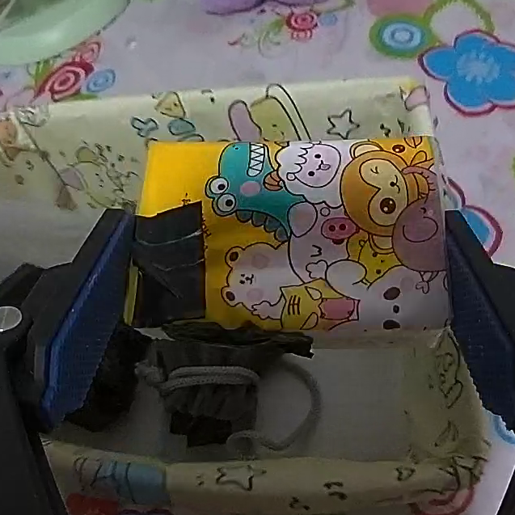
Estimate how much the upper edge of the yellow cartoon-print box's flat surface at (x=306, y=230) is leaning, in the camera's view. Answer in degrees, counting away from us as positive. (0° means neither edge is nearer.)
18
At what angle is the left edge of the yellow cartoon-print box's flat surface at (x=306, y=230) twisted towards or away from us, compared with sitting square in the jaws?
away by 7 degrees
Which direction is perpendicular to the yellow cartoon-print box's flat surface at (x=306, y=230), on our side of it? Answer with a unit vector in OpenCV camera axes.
[-0.16, -0.27, -0.95]
